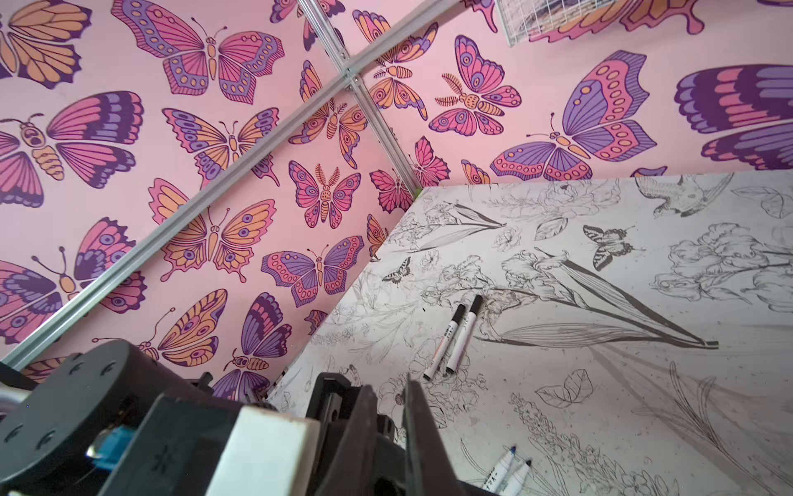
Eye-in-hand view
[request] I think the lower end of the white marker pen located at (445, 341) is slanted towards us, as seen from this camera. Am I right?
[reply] yes
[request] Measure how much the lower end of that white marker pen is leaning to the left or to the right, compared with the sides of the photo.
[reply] to the left by 26 degrees
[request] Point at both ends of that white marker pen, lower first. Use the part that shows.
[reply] (427, 380) and (463, 304)
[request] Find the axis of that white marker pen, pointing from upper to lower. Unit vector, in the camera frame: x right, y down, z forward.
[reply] [-0.52, 0.74, -0.42]
